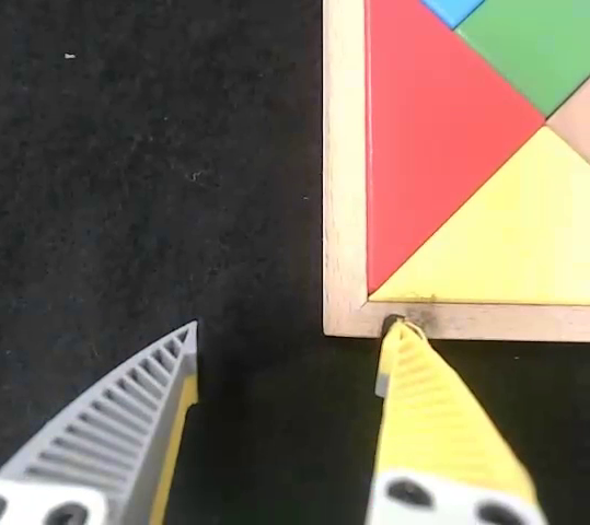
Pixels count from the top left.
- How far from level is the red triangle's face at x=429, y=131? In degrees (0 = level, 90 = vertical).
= 1°
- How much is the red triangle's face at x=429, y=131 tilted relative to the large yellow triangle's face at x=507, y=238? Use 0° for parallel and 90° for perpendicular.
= 1°
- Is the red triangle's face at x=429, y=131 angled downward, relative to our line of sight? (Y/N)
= N
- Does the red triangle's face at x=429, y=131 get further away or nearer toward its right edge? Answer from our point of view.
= Further away
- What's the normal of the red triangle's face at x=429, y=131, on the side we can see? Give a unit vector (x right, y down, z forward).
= (0.14, -0.10, -0.99)
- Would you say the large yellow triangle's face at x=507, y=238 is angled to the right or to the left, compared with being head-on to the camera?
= Right
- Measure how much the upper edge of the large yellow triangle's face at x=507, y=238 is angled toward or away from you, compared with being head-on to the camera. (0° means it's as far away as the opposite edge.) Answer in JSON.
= {"direction": "away", "degrees": 10}
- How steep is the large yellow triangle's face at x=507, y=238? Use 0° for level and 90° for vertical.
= 1°
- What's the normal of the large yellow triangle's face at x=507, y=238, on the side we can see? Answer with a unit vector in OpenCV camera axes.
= (0.12, -0.11, -0.99)
